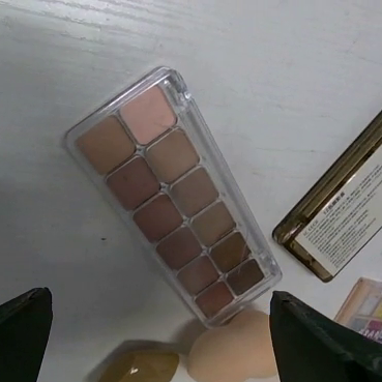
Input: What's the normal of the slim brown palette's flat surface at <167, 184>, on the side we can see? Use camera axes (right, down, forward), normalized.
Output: x=0.38, y=0.32, z=-0.87
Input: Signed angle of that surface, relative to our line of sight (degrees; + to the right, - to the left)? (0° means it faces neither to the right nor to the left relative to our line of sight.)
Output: 20
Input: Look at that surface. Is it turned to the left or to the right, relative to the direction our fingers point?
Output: to the right
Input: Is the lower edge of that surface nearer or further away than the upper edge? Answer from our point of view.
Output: further away
